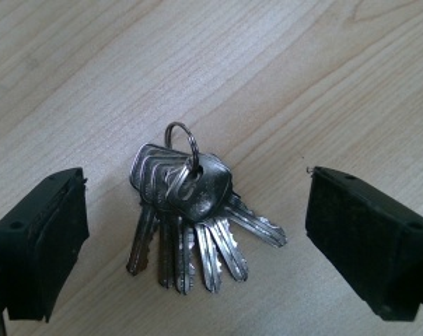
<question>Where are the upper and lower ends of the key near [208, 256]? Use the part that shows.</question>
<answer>[201, 223] and [216, 292]</answer>
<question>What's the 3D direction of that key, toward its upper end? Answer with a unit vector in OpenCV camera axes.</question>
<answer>[-0.21, -0.98, -0.01]</answer>
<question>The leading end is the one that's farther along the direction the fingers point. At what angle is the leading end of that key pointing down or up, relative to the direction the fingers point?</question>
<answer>71 degrees up</answer>
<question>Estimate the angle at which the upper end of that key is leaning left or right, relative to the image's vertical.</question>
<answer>12 degrees left</answer>
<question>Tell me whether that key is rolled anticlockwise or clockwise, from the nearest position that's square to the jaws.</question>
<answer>anticlockwise</answer>
